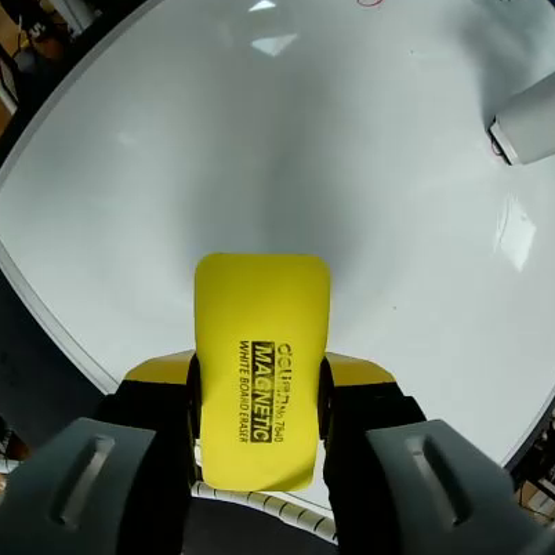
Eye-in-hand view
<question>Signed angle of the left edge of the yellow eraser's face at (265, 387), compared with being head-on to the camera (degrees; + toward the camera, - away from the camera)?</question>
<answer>3</answer>
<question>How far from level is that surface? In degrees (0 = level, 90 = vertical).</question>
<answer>7 deg</answer>
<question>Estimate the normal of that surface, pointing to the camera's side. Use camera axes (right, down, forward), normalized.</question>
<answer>(0.09, -0.03, -1.00)</answer>
